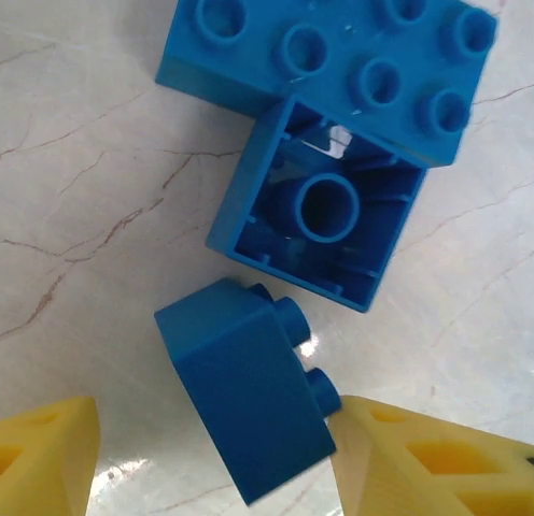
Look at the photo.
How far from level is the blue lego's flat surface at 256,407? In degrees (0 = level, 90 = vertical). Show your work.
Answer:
Normal (right, down, forward): x=0.28, y=0.08, z=-0.96
Up: x=0.34, y=0.11, z=-0.94
Result: 4°
